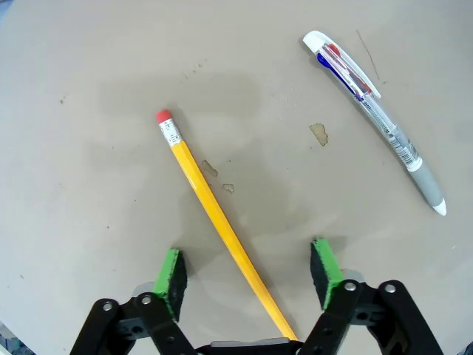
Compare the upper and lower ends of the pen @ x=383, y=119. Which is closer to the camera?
The upper end
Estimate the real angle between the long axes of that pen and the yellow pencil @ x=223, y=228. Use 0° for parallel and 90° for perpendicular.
20 deg
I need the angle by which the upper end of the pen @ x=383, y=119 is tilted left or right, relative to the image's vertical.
Left by 36 deg
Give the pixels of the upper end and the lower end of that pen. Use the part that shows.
x=308, y=32 and x=442, y=216
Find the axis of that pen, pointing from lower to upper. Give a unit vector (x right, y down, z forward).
x=-0.72, y=-0.66, z=-0.20
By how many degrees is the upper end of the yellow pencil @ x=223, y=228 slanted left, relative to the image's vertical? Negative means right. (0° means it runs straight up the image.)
30
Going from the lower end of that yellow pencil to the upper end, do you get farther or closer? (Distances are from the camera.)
Closer
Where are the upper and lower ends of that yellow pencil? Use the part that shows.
x=159, y=111 and x=292, y=341
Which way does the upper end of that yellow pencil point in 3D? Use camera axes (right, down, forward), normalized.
x=-0.44, y=-0.86, z=-0.27
